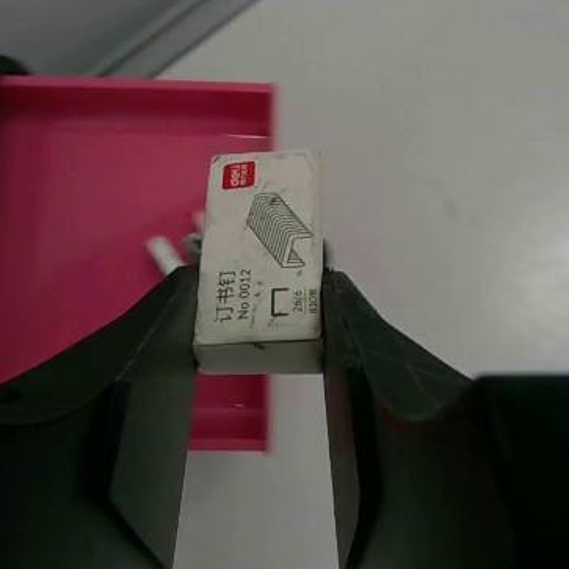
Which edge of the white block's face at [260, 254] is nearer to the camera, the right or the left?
The right edge.
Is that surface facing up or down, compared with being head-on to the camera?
Up.
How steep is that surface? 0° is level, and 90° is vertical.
17 degrees.
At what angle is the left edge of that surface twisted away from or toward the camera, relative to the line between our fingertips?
16 degrees away from the camera.
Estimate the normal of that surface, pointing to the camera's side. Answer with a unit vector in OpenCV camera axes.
x=-0.27, y=-0.40, z=-0.87
